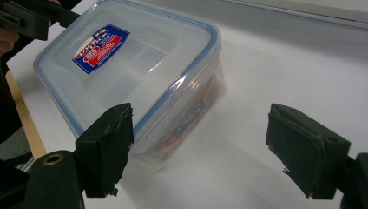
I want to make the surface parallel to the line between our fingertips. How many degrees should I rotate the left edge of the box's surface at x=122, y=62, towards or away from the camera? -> turn it 20 deg towards the camera
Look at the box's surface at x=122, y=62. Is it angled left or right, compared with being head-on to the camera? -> left
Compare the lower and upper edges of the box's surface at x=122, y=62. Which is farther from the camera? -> upper
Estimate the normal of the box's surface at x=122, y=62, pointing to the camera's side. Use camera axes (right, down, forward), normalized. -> (-0.33, -0.45, -0.83)
